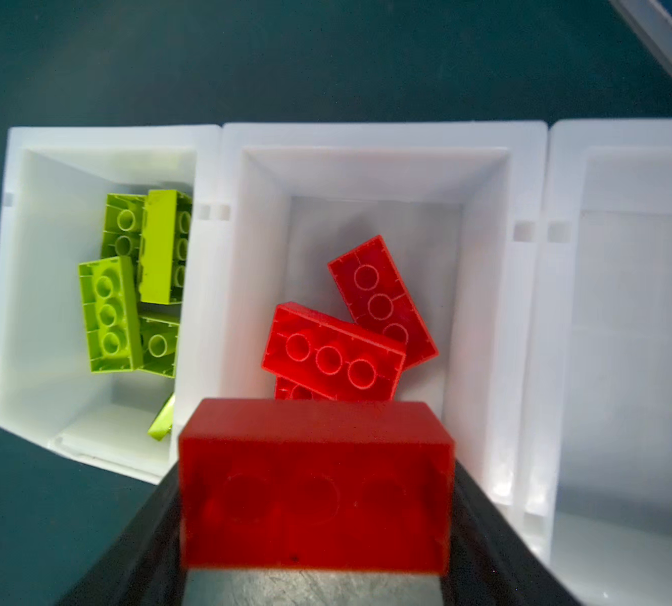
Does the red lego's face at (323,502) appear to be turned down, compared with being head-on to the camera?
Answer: Yes
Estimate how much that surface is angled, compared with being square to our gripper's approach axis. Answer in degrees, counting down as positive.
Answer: -21
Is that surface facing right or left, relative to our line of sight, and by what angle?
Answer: 4° right
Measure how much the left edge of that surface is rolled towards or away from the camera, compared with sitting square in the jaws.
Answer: 1° away
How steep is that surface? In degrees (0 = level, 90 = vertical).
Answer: 16°
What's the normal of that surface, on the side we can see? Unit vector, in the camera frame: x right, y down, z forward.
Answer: x=0.10, y=0.16, z=-0.98
